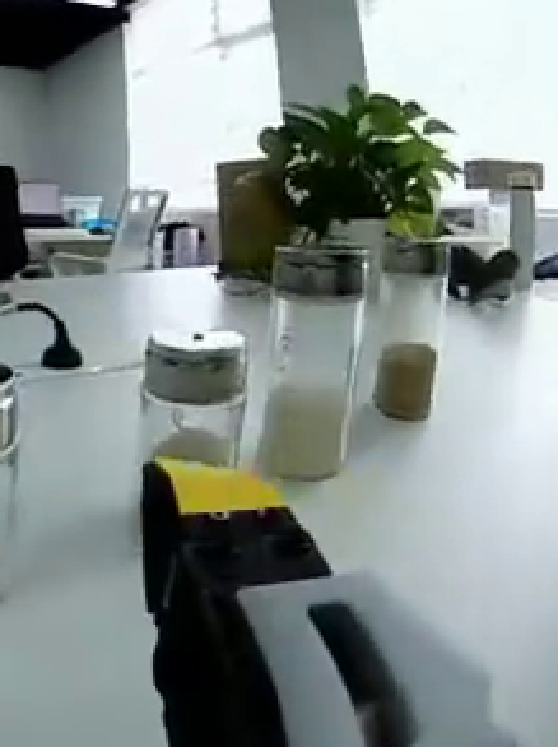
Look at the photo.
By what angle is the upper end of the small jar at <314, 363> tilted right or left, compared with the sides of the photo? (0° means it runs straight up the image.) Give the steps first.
Ends: upper <321, 247>; lower <296, 478>
Result: 6° right.

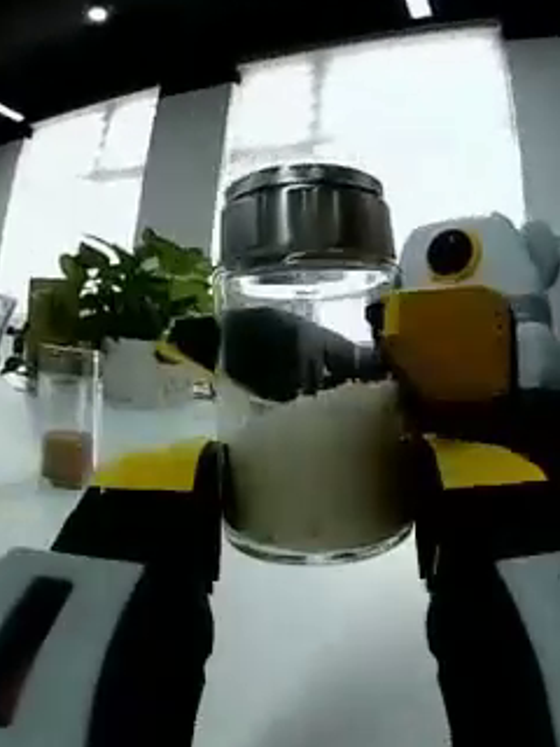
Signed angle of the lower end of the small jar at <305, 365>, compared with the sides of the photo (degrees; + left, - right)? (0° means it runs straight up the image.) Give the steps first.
Ends: lower <316, 562>; upper <297, 165>
Result: -3

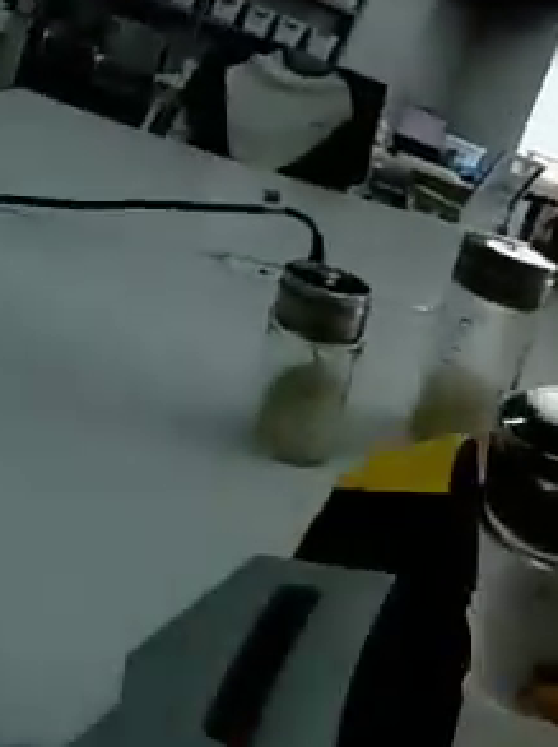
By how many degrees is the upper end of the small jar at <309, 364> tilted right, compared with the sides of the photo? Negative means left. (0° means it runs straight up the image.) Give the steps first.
Ends: upper <332, 267>; lower <291, 462>
Result: 12

